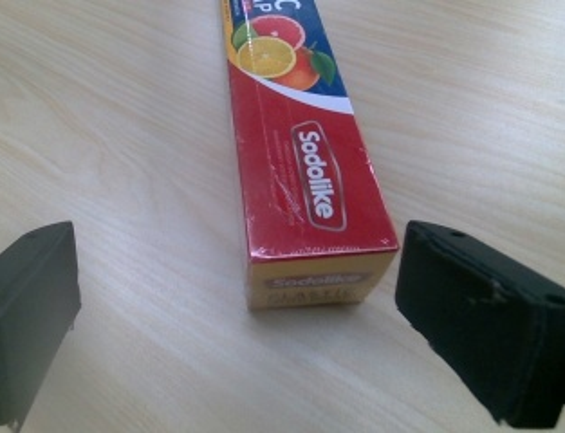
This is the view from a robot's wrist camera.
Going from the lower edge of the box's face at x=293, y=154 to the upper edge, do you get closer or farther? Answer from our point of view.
Farther.
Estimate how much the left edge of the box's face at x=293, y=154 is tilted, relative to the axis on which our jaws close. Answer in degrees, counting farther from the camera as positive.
5
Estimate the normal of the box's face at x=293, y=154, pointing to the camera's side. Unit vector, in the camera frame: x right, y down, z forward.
(0.09, -0.52, -0.85)
